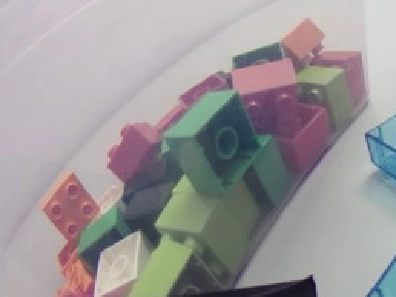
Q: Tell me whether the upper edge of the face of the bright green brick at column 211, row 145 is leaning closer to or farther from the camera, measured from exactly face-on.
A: Closer.
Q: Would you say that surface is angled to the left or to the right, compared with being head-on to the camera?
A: Right.
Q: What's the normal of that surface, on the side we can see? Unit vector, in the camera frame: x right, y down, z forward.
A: x=0.63, y=0.15, z=-0.76
